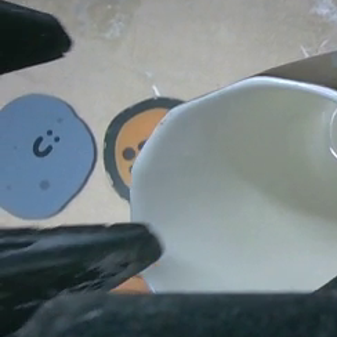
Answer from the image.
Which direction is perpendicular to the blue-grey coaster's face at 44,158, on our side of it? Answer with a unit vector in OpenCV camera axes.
[-0.47, -0.06, -0.88]
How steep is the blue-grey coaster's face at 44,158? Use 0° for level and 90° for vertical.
0 degrees.
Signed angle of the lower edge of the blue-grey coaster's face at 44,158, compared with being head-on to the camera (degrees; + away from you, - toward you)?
-6
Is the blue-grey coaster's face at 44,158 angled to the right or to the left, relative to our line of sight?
Left.
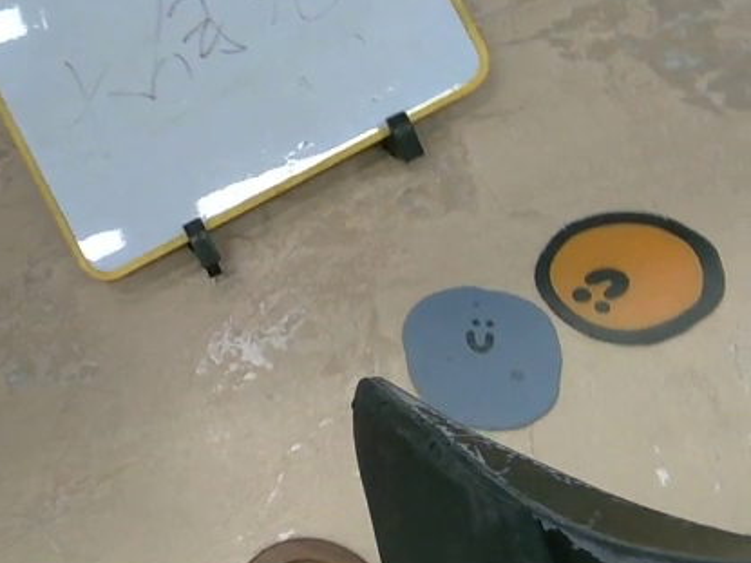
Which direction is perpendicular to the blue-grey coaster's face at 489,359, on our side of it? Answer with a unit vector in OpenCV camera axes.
[-0.07, -0.45, -0.89]
